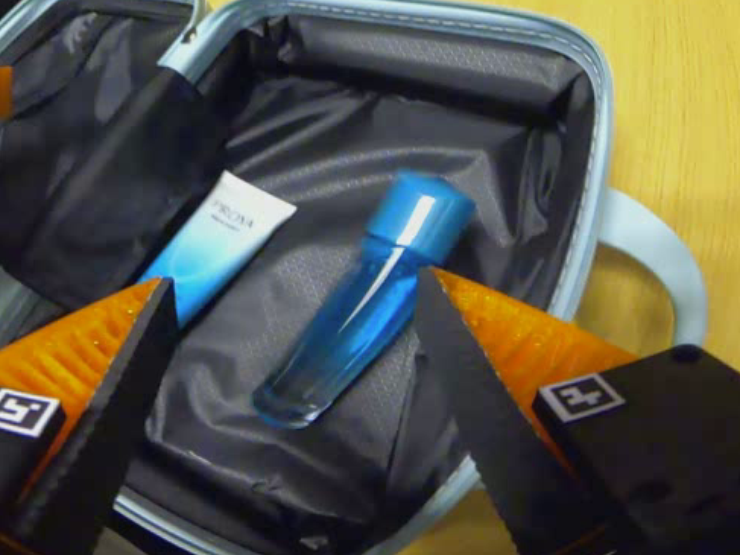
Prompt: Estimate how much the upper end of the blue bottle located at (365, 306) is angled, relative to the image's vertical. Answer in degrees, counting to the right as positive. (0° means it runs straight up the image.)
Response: 36

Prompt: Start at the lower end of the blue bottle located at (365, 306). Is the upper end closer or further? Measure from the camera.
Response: Closer.

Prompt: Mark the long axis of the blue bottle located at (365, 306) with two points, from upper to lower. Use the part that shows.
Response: (445, 181) and (273, 423)

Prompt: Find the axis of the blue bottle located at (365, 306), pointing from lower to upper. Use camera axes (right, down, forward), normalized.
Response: (0.49, -0.86, -0.17)

